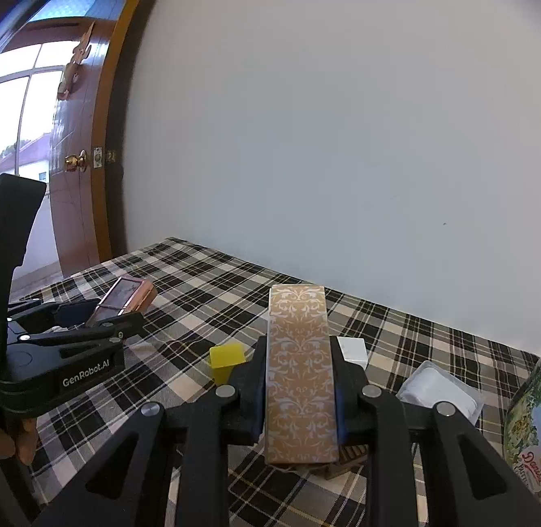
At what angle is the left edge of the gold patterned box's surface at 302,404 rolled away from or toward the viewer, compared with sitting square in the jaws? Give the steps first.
Normal (right, down, forward): x=-0.02, y=-0.76, z=-0.65
Line between the fingertips: x=1.00, y=0.00, z=-0.09
Result: 2° toward.

